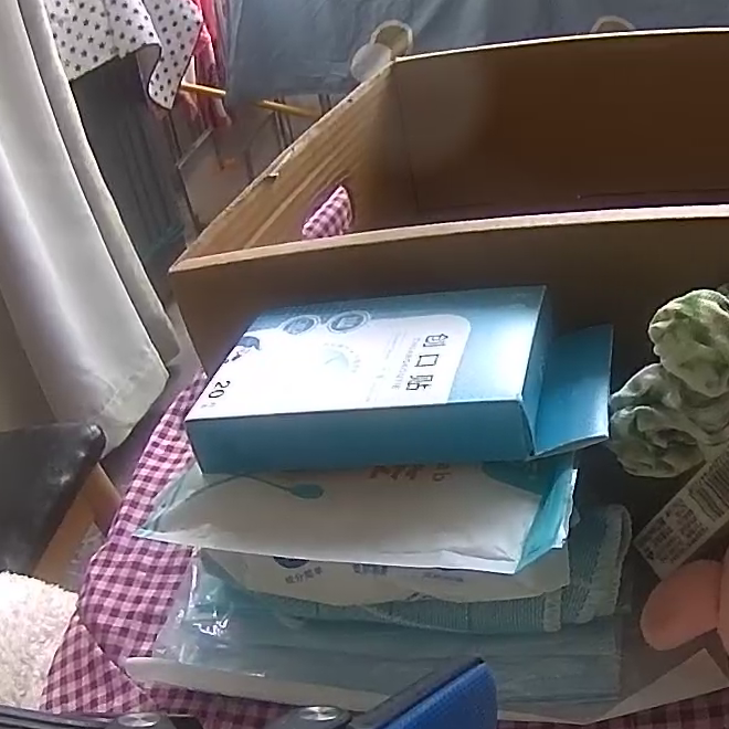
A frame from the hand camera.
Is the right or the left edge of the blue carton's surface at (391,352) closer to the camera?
Right
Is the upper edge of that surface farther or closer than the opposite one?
Farther
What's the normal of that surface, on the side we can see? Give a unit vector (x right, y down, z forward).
(-0.25, -0.82, -0.51)
